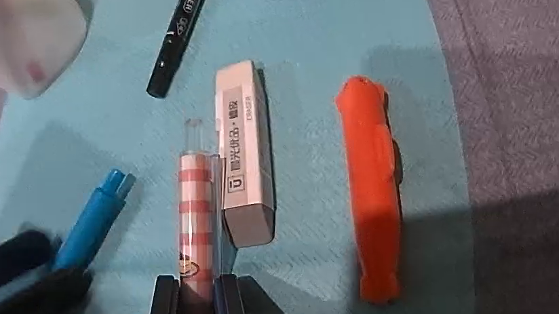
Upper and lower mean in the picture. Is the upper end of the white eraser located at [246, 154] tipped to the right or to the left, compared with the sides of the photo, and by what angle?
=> Left by 4°
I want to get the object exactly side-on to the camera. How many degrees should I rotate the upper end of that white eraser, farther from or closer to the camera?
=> Turn it closer to the camera by 24°
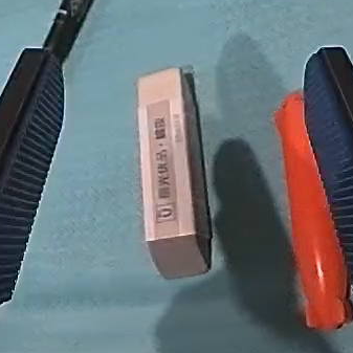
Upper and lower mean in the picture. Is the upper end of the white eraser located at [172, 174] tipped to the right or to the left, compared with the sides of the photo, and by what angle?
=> Left by 5°
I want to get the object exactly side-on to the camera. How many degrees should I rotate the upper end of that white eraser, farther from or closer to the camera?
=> Turn it closer to the camera by 17°
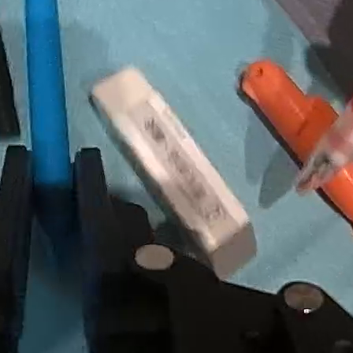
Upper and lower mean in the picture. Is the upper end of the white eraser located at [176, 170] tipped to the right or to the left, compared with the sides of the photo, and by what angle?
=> Left by 35°
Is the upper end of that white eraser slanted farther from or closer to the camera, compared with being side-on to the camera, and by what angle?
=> Farther by 5°
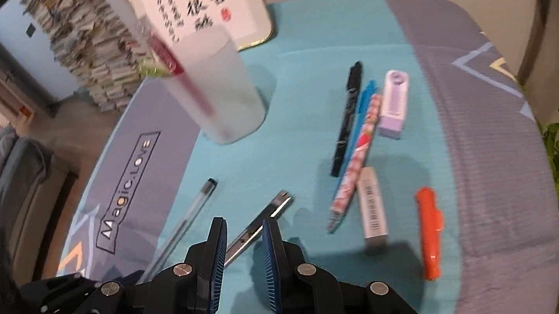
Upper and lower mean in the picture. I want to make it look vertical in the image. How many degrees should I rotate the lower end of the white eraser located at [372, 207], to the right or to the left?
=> Turn it left by 9°
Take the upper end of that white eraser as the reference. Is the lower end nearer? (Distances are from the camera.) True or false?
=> True
